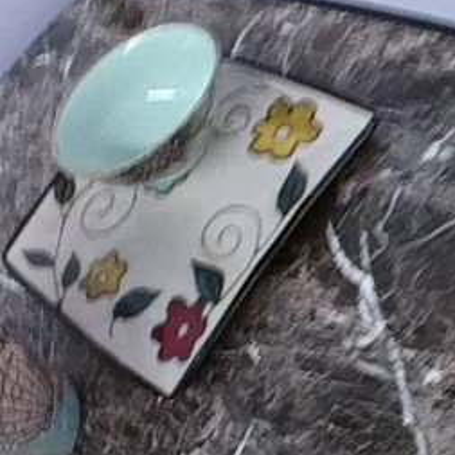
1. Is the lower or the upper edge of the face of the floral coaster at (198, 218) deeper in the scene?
Upper
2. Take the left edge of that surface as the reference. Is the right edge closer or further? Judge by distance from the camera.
Closer
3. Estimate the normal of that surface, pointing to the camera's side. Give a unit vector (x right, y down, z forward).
x=-0.43, y=-0.53, z=-0.73
